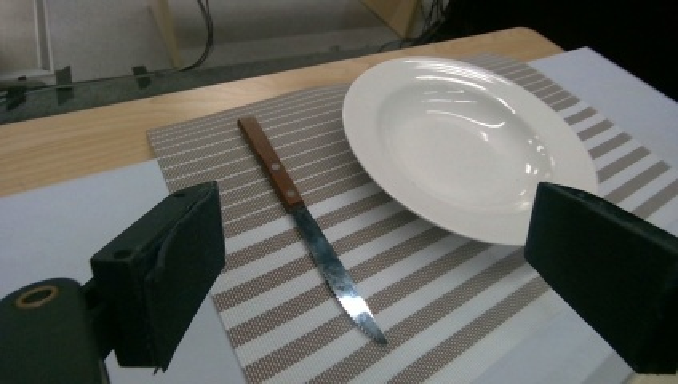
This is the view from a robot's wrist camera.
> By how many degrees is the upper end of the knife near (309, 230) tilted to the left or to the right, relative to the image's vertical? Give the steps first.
Ends: upper (244, 117); lower (378, 348)
Result: left by 30°
